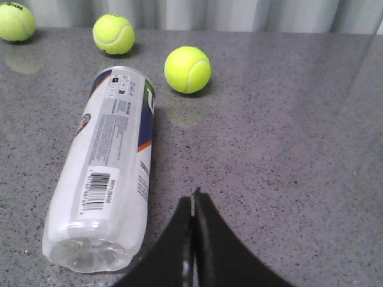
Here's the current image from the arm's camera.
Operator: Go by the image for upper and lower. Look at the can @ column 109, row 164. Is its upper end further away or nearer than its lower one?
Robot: further away
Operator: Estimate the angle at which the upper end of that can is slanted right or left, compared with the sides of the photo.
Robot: 11° right
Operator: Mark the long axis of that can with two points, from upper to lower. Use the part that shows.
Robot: column 128, row 67 and column 87, row 272
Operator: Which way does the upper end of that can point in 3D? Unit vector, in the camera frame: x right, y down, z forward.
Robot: [-0.04, -0.73, 0.68]
